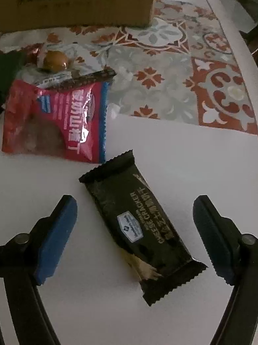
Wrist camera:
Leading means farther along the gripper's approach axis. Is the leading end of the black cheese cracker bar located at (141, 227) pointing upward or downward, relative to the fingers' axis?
upward
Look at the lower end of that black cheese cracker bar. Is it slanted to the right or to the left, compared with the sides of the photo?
to the right
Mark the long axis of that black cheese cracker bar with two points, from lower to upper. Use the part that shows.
(180, 289) and (104, 162)
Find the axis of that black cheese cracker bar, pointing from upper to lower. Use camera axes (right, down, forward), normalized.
x=0.48, y=0.81, z=-0.33
